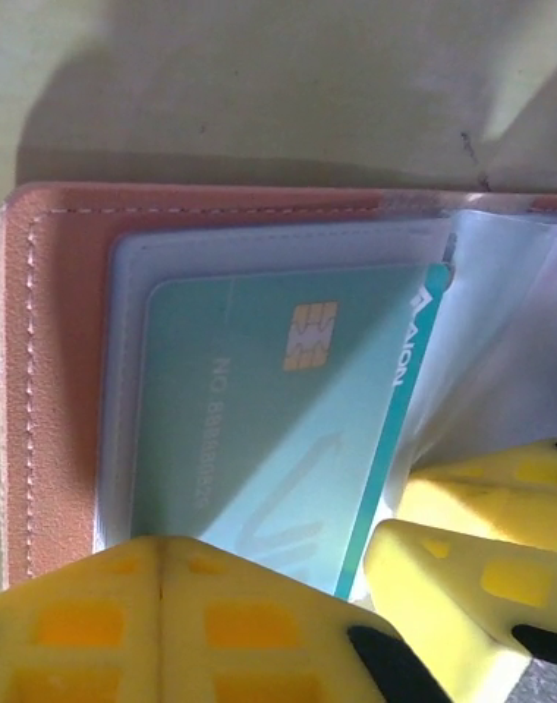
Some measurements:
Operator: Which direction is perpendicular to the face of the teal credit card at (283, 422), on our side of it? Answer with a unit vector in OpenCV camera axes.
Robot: (0.59, 0.41, -0.70)
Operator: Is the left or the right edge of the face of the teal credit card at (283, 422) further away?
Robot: right
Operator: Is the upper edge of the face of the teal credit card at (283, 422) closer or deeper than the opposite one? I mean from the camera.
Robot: closer
